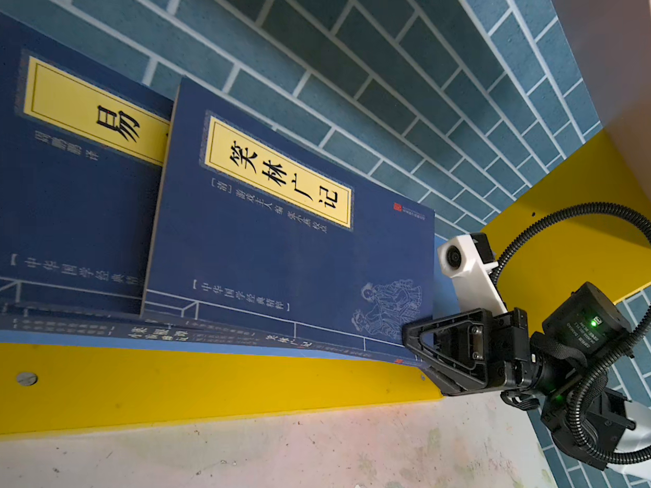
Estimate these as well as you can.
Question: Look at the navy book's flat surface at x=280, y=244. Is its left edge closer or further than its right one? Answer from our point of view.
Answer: closer

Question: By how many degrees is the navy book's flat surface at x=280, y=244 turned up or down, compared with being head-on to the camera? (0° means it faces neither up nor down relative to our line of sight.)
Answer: up by 25°

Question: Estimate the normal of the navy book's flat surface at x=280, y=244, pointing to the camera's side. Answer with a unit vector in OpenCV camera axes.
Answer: (0.47, -0.39, -0.79)

